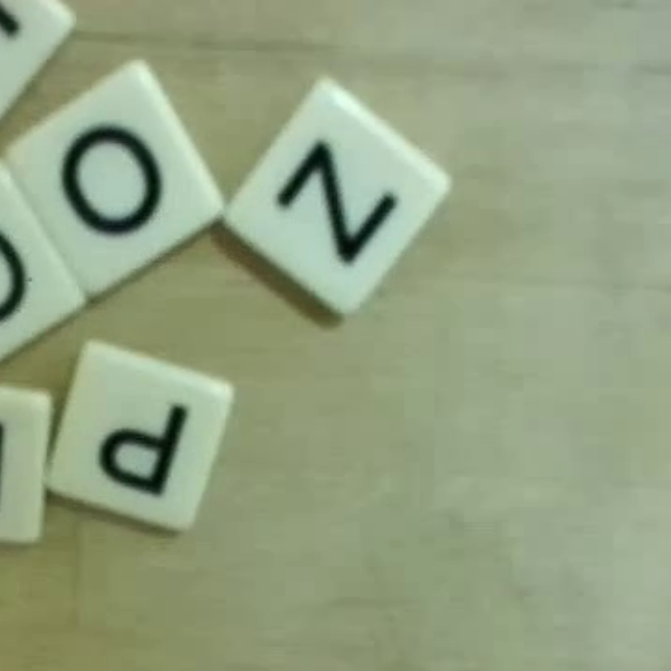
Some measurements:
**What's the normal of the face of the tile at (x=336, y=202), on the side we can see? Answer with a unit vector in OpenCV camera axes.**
(0.05, 0.12, -0.99)

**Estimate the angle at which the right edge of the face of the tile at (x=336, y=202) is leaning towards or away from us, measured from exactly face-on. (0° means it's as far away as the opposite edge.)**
away by 3°

